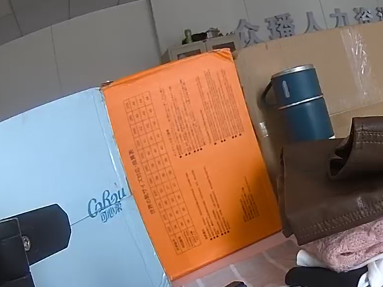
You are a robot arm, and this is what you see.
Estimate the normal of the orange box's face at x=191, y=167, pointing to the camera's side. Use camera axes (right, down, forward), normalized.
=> [0.11, -0.03, -0.99]
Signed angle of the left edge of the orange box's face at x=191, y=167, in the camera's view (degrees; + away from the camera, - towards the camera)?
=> -6
